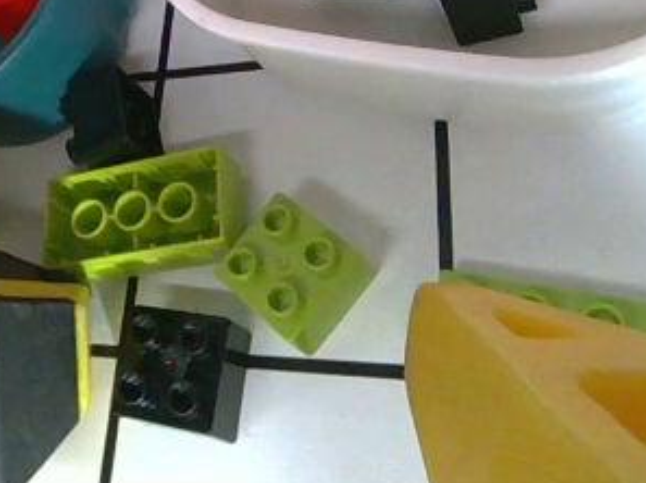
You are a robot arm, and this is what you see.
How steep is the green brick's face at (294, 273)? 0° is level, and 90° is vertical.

2°

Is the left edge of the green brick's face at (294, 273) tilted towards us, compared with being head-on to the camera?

nope

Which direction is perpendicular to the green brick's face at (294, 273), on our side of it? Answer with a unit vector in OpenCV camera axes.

(-0.26, -0.26, -0.93)

